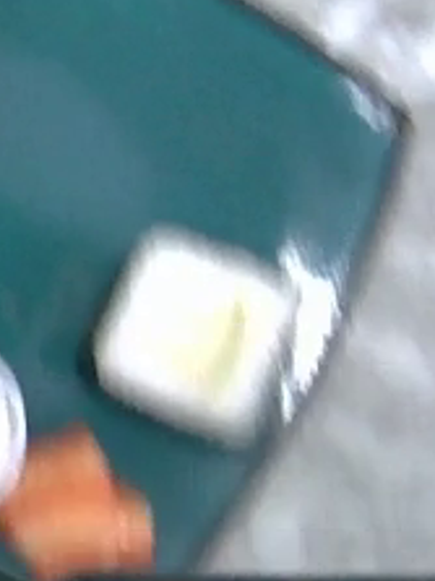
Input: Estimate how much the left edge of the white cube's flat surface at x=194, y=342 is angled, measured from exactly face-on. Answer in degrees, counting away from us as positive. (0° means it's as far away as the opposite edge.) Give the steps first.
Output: Normal (right, down, forward): [0.34, -0.07, -0.94]
Result: -19
